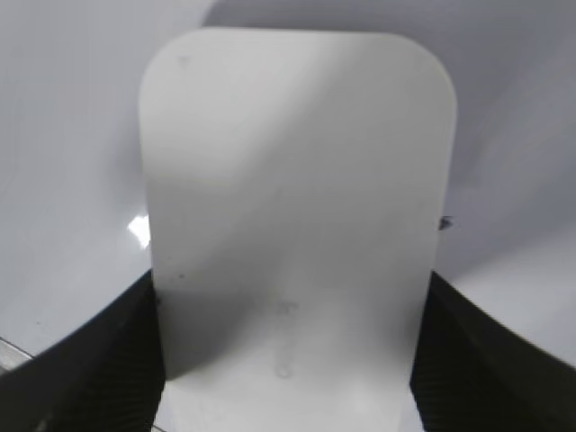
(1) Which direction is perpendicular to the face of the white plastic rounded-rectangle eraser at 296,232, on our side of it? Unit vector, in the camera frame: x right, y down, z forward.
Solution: [-0.06, 0.39, -0.92]
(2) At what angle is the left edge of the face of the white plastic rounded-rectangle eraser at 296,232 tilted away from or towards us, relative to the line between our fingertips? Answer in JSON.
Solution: {"direction": "away", "degrees": 5}
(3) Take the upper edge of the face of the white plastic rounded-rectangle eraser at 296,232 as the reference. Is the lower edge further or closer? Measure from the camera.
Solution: Further
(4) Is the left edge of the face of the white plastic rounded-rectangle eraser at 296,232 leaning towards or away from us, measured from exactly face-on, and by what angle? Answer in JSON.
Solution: {"direction": "away", "degrees": 3}
